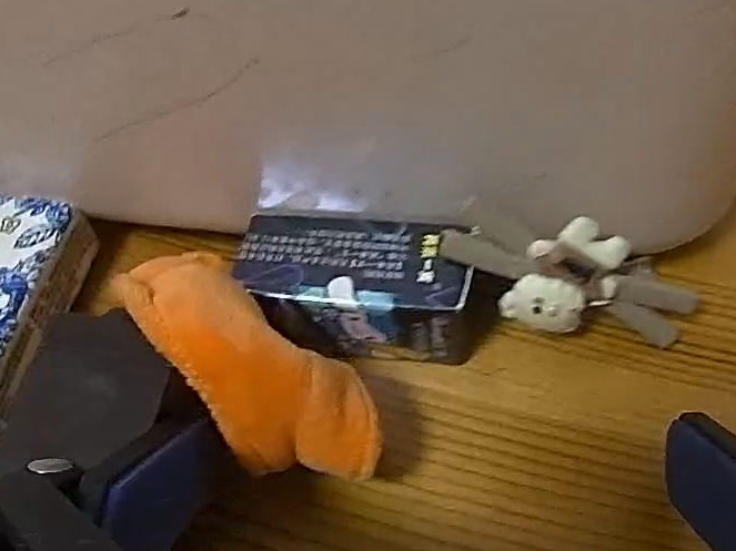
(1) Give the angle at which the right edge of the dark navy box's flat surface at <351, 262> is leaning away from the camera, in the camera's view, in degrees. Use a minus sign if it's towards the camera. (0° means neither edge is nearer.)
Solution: -10
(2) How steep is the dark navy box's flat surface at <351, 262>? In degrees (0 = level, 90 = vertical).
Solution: 2°.
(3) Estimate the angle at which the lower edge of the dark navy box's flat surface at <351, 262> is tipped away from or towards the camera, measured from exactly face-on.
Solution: 38° towards the camera.
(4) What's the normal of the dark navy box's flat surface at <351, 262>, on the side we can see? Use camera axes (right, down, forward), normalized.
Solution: [-0.13, -0.60, -0.79]
